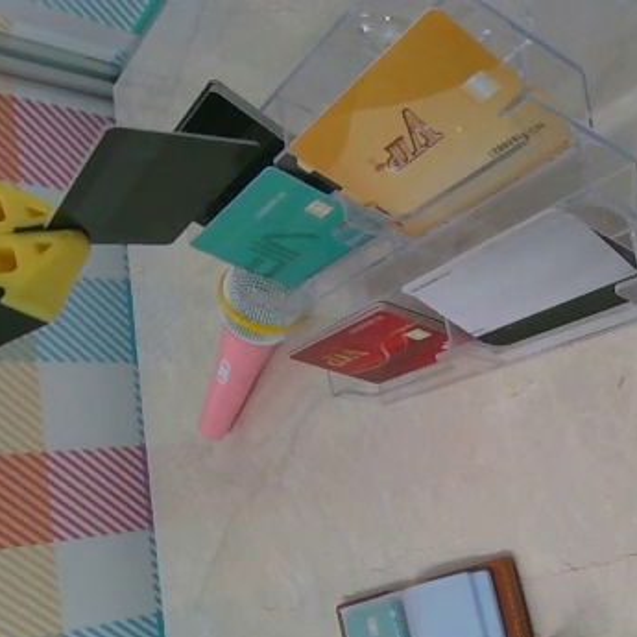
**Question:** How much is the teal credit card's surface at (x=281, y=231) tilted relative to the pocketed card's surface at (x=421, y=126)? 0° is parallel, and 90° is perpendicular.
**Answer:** 5°

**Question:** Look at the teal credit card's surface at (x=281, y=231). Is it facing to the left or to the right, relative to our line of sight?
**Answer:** To the left

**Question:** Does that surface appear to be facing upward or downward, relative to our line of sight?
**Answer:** Downward

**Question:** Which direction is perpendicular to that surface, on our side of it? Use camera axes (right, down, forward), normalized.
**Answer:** (-0.18, 0.89, -0.42)

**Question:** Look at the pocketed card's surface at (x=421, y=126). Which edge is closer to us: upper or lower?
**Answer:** The upper edge

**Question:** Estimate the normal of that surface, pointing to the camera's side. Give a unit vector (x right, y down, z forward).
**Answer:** (-0.27, 0.86, -0.43)

